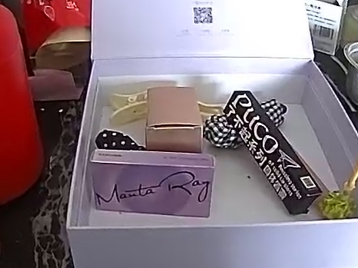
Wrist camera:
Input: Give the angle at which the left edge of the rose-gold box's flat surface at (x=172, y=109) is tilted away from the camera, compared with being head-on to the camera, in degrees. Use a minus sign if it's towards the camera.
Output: -1
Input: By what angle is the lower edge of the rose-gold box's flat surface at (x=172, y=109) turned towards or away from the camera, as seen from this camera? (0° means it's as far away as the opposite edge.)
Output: 70° towards
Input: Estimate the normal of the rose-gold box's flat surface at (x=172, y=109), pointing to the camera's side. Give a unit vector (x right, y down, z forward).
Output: [0.01, -0.92, -0.39]
